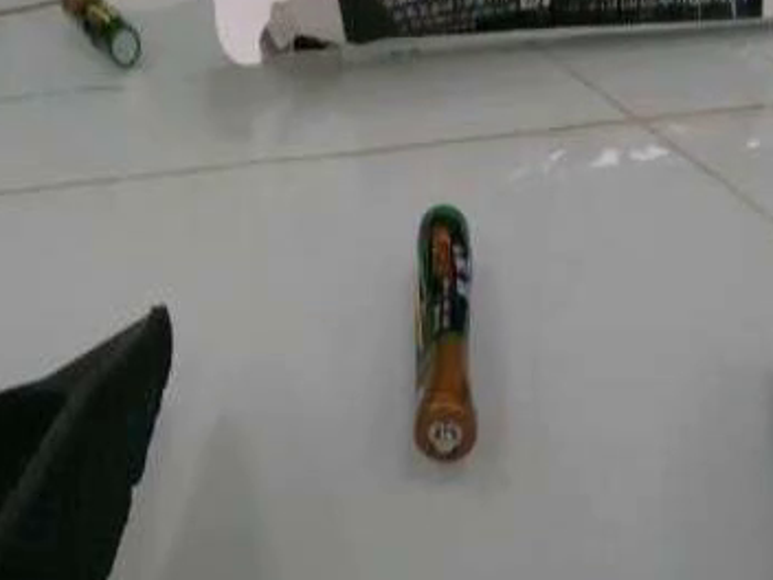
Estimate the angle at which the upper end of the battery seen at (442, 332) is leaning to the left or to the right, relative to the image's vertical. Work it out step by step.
Ends: upper (442, 205); lower (443, 460)
Result: 0°
